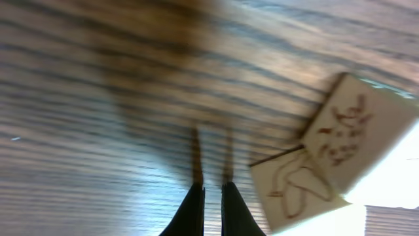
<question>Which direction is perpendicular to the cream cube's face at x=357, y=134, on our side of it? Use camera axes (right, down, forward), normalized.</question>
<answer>x=-0.93, y=-0.18, z=-0.33</answer>
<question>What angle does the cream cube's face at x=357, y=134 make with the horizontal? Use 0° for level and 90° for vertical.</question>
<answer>86 deg</answer>
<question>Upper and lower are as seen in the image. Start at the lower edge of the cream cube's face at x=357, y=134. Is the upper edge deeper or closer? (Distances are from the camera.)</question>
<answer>Deeper</answer>
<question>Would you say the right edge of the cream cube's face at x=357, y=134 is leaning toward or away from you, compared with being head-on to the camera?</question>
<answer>Toward</answer>
